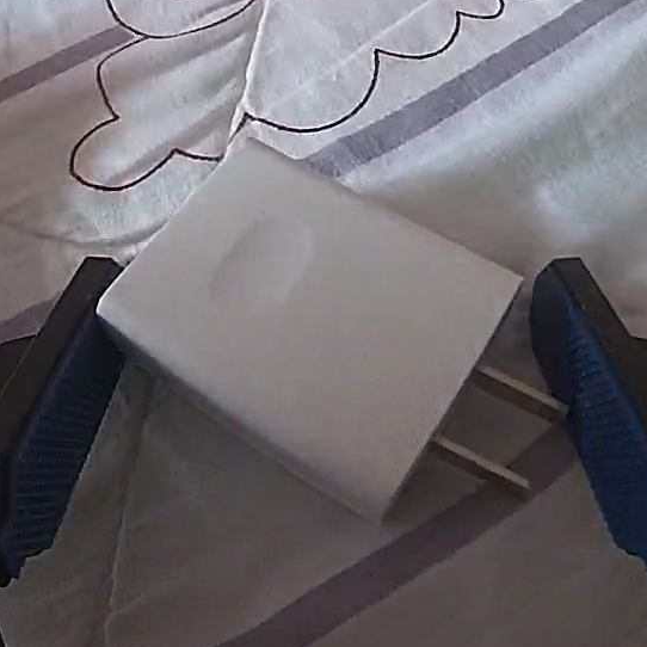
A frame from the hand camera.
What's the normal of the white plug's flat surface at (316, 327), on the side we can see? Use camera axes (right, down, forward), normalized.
x=-0.04, y=-0.36, z=-0.93
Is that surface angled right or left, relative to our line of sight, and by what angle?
3° left
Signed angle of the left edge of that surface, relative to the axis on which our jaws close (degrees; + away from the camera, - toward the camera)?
2
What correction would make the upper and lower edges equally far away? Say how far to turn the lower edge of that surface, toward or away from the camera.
Turn it 21° away from the camera
